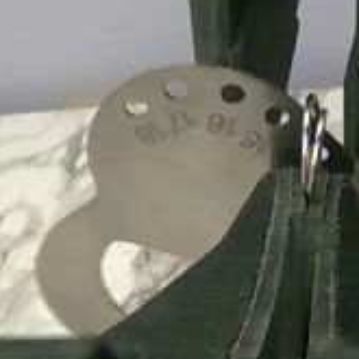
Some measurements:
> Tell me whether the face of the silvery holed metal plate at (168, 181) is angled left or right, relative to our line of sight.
left
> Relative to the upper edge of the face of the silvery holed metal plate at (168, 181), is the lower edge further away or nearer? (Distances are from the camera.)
further away
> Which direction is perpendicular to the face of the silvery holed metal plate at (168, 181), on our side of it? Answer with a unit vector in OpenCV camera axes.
[-0.28, 0.37, -0.89]
